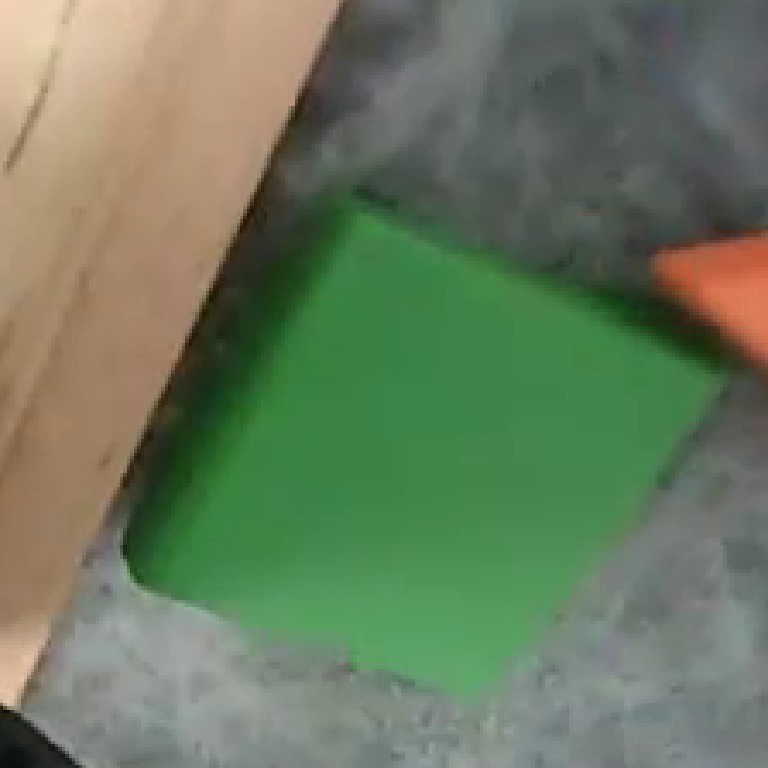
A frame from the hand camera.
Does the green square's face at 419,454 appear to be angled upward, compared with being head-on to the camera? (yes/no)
no

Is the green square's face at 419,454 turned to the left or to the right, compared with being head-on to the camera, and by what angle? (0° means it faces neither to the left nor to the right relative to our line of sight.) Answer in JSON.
{"direction": "right", "degrees": 16}

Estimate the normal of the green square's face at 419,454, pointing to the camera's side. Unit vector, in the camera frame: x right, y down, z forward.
x=0.24, y=0.38, z=-0.89

